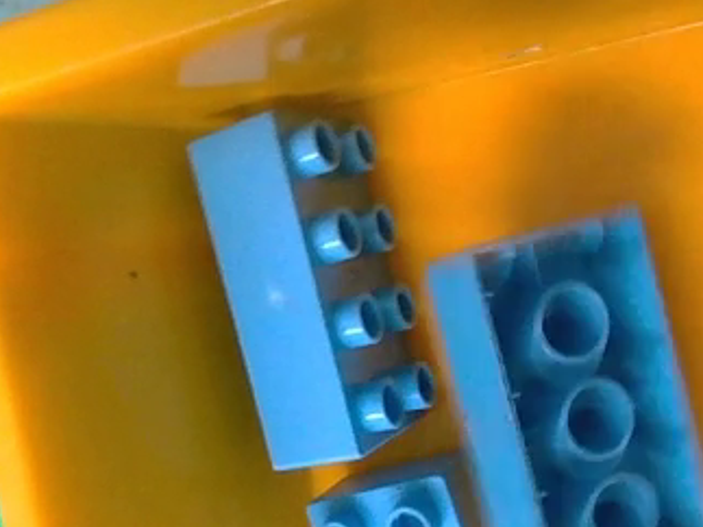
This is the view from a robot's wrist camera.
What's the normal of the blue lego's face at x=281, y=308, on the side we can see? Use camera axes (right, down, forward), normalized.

(-0.44, 0.09, -0.89)

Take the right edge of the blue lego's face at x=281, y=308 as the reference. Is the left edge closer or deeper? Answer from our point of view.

deeper

